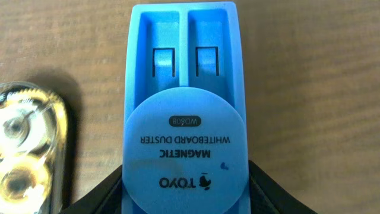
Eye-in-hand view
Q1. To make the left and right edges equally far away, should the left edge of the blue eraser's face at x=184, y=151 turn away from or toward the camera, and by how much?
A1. Turn it toward the camera by 2°

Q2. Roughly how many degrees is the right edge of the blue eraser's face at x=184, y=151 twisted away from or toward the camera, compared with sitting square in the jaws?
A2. 0°

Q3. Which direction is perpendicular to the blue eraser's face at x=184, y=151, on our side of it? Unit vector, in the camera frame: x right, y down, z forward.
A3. [0.00, -0.14, -0.99]

